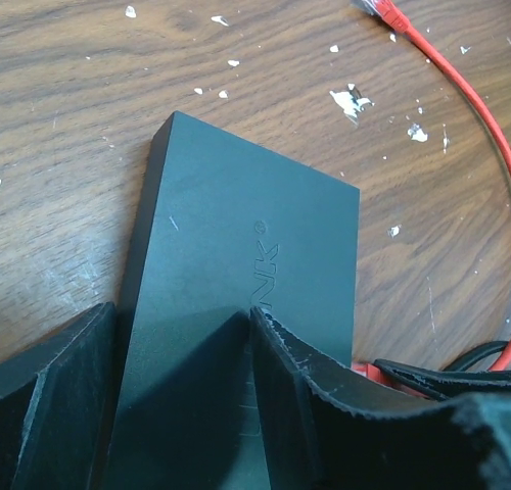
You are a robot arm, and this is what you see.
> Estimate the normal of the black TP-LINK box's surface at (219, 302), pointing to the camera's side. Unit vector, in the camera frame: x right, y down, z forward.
[0.54, -0.19, -0.82]
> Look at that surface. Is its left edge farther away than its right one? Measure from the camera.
no
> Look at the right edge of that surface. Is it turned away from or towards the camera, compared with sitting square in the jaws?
away from the camera
